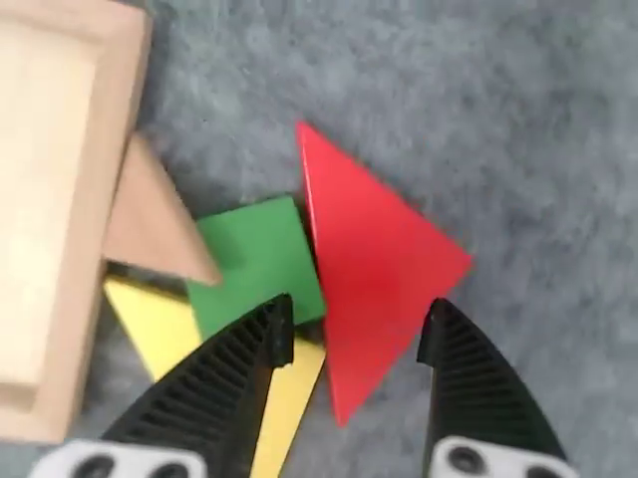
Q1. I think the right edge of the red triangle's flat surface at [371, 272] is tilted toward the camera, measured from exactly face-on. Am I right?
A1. no

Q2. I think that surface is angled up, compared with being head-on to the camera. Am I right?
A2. no

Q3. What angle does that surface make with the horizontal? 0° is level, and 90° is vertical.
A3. 3°

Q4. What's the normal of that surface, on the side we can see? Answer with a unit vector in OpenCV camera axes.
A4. (0.10, 0.16, -0.98)

